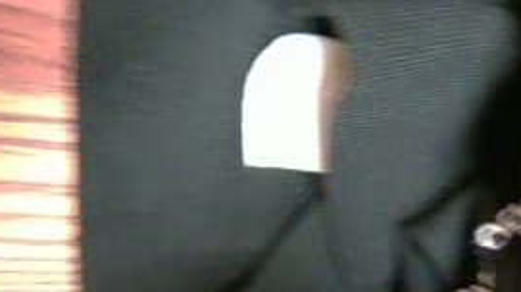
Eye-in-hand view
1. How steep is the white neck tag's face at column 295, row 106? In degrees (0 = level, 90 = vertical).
0°.
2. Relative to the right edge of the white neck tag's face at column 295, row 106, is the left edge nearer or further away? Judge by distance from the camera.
Nearer.
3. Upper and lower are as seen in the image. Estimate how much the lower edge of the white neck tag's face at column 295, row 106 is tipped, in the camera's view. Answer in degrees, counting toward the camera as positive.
-5
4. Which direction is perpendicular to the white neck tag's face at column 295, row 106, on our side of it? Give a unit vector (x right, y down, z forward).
(0.11, 0.14, -0.98)
